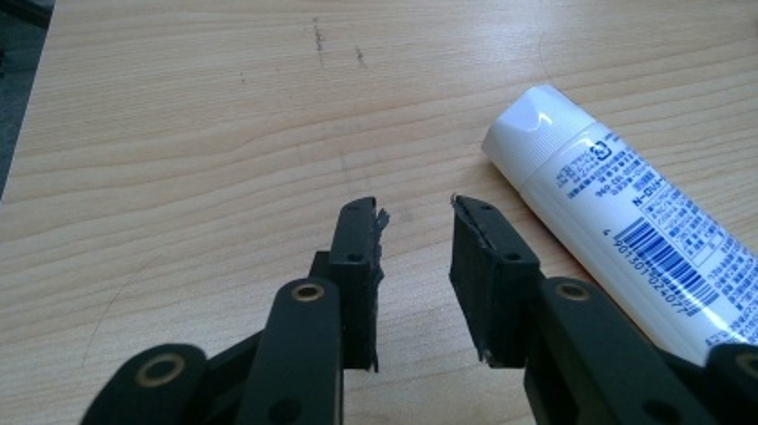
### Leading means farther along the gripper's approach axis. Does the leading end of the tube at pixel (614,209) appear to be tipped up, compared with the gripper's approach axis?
yes

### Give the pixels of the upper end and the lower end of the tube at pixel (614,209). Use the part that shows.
(513,103) and (746,346)

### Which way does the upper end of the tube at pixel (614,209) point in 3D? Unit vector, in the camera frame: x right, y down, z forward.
[-0.57, -0.77, 0.27]

